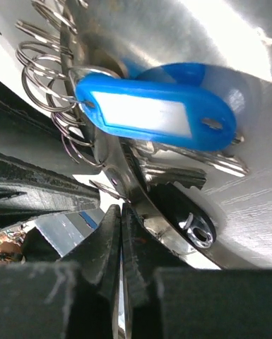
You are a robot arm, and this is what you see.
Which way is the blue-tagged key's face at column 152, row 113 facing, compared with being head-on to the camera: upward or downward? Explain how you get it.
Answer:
Normal (right, down, forward): x=-0.41, y=0.70, z=-0.59
Result: down
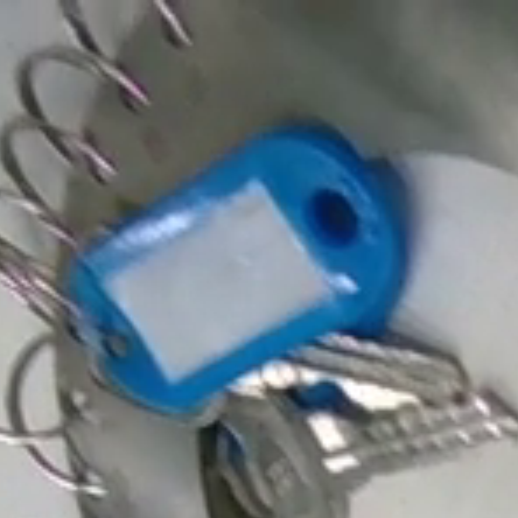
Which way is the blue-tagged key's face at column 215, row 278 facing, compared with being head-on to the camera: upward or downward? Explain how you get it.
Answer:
Normal (right, down, forward): x=-0.56, y=0.31, z=-0.77
Result: down
